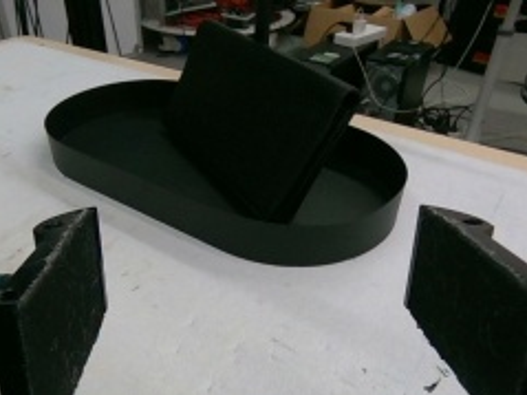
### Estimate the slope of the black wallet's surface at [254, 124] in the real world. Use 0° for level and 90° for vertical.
60 deg

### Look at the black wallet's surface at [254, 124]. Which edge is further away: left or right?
The left edge

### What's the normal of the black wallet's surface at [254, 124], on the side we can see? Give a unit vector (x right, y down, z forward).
x=-0.70, y=-0.22, z=-0.68

